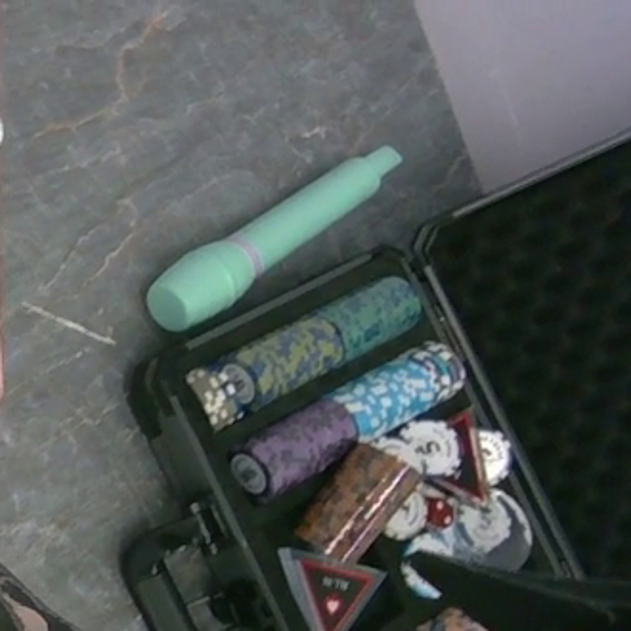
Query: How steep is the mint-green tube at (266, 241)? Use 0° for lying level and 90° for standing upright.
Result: 5 deg
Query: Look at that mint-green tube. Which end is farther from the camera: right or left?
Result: the right end
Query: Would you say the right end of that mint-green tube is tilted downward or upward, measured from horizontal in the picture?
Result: upward
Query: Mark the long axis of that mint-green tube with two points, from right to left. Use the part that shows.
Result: (397, 152) and (153, 318)
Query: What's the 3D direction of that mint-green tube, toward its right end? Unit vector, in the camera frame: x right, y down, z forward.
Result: x=0.53, y=-0.43, z=0.73
